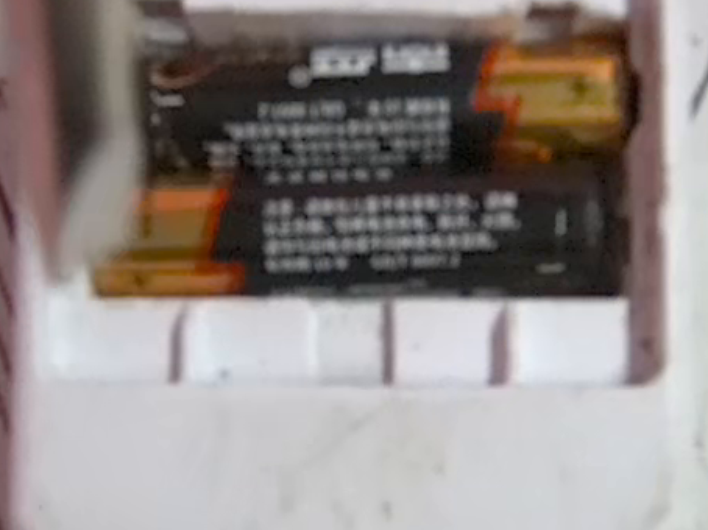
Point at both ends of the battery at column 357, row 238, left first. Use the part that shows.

column 93, row 244 and column 621, row 232

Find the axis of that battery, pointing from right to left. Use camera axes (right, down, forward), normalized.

(-1.00, 0.02, 0.04)

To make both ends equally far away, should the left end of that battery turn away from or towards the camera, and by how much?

turn it 2 degrees towards the camera

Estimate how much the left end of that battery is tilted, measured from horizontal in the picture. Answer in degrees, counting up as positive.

-1

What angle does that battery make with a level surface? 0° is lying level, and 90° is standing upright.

1 degree

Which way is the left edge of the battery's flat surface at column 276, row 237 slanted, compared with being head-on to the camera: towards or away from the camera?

away

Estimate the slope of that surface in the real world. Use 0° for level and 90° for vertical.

3 degrees

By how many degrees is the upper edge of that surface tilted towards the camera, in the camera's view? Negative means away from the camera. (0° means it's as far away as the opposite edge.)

-9

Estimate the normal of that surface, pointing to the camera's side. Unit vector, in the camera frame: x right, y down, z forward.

(-0.08, -0.13, -0.99)

